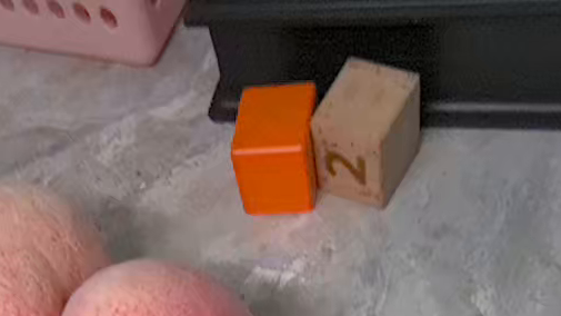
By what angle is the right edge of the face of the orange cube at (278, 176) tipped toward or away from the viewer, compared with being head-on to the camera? toward by 11 deg
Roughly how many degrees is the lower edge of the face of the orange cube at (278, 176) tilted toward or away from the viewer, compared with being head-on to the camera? away by 41 deg
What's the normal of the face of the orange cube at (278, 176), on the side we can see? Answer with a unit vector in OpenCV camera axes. (-0.14, 0.64, -0.76)
